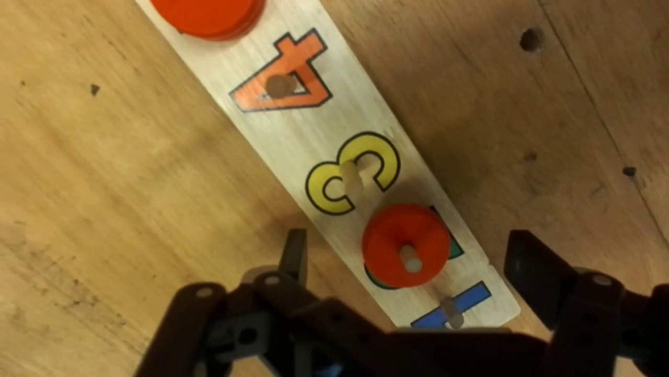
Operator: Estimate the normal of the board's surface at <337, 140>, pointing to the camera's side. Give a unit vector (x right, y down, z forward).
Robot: x=0.03, y=0.30, z=-0.95
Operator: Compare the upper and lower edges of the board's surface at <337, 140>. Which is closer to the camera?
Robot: Upper.
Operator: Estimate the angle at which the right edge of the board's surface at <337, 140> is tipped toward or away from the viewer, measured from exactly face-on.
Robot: Away by 2°.
